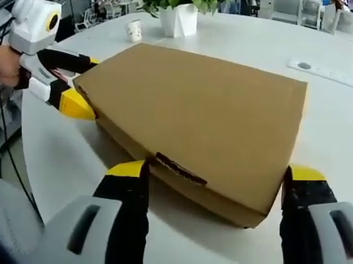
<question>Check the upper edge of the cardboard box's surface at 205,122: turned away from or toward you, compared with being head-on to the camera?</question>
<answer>Away from me</answer>
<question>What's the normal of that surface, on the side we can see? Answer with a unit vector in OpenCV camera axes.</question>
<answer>[-0.18, -0.64, -0.75]</answer>
